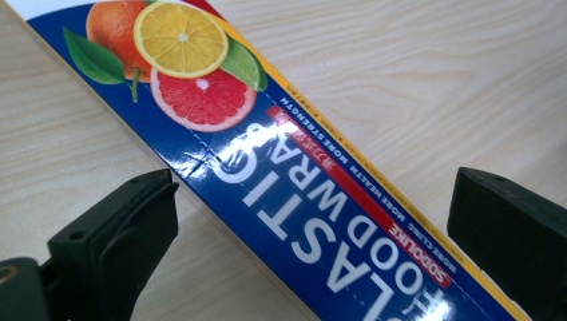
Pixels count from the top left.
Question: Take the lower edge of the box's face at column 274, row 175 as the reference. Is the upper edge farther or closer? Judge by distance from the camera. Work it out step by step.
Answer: Normal (right, down, forward): x=0.23, y=-0.29, z=-0.93
Result: farther

